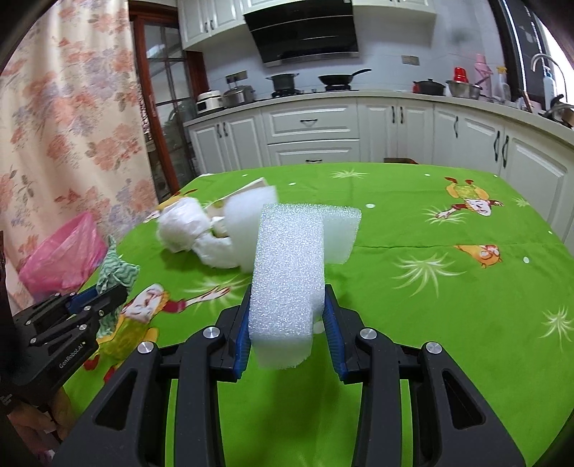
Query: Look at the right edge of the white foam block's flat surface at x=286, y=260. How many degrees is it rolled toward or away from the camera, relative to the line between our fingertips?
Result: 1° toward the camera.
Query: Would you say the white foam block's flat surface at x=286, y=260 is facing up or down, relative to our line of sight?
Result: Up.
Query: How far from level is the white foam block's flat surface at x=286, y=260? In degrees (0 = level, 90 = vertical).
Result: 17°.
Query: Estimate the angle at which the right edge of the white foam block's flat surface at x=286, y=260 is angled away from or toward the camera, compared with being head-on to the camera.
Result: 1° toward the camera.
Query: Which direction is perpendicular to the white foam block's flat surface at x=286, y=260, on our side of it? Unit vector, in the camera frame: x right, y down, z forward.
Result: (-0.02, -0.66, -0.75)
